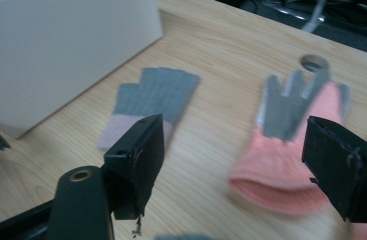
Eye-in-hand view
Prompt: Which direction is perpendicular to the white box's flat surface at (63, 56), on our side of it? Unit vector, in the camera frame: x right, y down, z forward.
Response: [0.77, 0.48, -0.42]

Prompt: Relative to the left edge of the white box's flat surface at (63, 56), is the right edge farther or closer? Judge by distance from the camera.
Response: farther

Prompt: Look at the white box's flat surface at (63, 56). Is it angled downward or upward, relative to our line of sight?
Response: down

